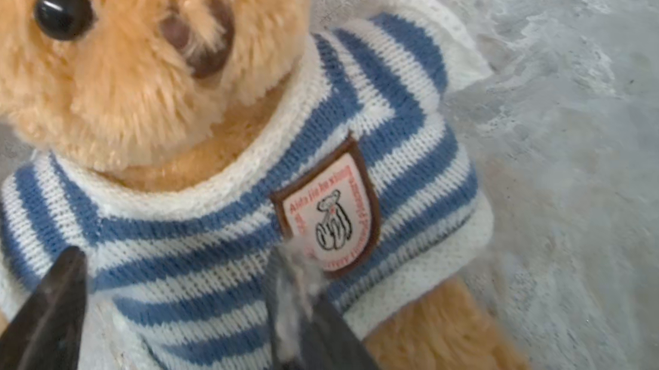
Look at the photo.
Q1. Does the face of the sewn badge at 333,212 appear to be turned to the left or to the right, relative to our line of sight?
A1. Right

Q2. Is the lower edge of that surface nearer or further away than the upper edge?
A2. Further away

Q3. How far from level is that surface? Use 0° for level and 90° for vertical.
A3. 39°

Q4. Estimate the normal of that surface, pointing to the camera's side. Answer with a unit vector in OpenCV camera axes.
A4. x=0.48, y=0.33, z=-0.81

